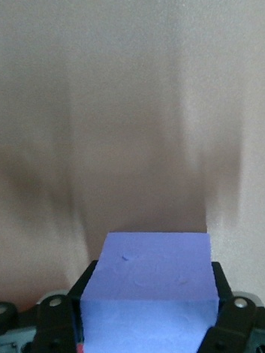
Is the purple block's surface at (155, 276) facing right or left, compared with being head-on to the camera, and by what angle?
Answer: 0 deg
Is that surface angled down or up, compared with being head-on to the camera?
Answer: Up
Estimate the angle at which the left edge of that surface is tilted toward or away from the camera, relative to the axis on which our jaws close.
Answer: 3 deg toward
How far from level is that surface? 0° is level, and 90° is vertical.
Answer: 87 deg
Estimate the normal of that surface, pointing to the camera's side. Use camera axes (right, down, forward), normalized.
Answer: [-0.01, -0.95, -0.31]
